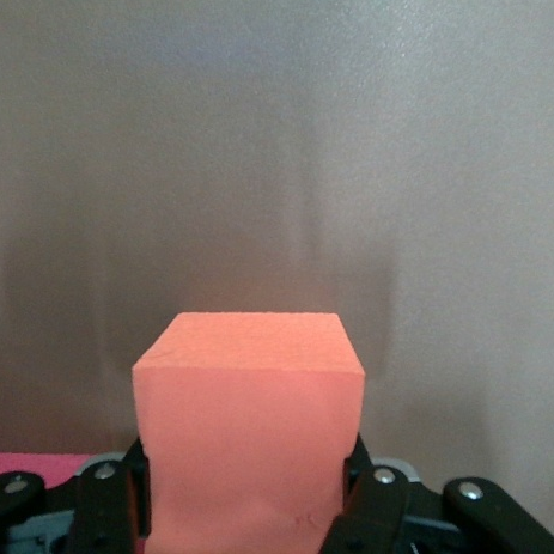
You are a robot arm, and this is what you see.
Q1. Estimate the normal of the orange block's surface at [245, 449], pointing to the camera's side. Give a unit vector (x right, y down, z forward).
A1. (0.00, 0.19, -0.98)

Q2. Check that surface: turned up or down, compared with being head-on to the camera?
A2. Down

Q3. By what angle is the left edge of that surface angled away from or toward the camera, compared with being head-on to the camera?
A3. 4° away

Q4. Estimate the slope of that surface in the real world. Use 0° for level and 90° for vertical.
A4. 2°

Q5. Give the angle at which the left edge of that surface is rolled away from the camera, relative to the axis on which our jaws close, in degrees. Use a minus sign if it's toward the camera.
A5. -1

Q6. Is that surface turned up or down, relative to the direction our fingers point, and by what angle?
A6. 6° down

